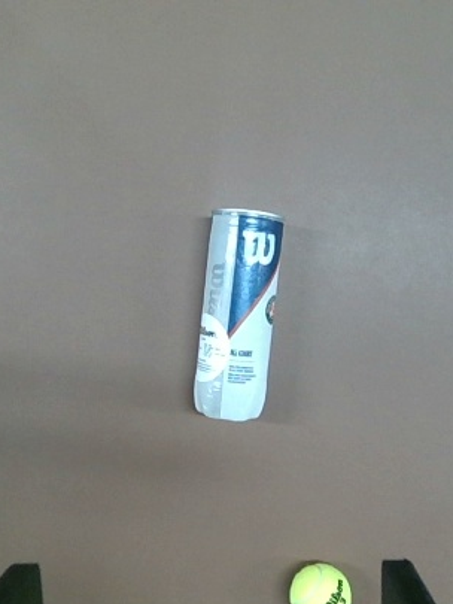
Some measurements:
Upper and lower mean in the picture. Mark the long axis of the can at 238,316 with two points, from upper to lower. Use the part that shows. 249,210 and 227,419
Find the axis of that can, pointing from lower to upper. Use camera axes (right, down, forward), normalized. x=0.10, y=-0.99, z=-0.03
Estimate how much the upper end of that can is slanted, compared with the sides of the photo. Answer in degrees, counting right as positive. 6
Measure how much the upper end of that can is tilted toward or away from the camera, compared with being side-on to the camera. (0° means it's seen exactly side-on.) toward the camera by 3°
